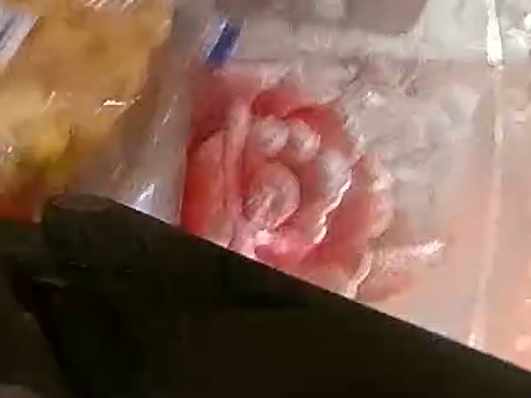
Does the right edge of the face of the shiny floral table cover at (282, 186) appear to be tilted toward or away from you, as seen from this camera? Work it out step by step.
Normal (right, down, forward): x=0.13, y=-0.36, z=-0.92
Result: Away from me.
